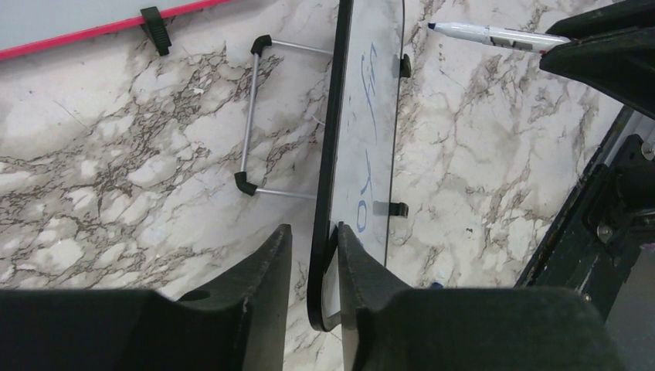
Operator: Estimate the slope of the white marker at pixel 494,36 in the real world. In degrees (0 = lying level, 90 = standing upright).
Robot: 22 degrees
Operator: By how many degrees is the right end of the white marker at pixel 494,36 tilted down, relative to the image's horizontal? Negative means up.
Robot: 9
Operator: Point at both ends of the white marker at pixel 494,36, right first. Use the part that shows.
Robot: 567,48 and 428,25
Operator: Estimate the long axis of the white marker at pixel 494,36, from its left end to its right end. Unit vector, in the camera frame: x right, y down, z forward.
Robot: [0.98, 0.19, -0.08]
